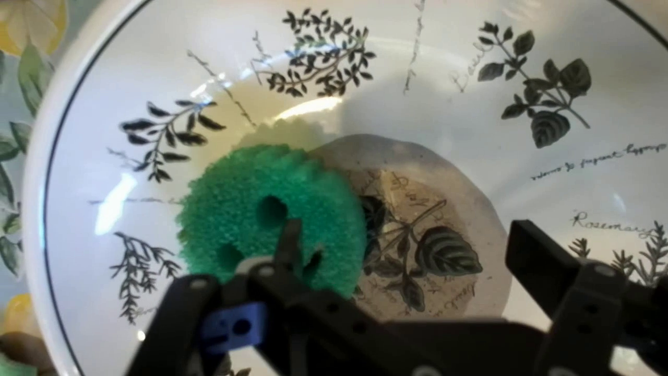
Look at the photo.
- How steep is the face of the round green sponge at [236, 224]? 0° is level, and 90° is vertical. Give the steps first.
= Normal (right, down, forward): [-0.11, 0.12, -0.99]
Up: [-0.27, 0.27, -0.92]
Result: 13°
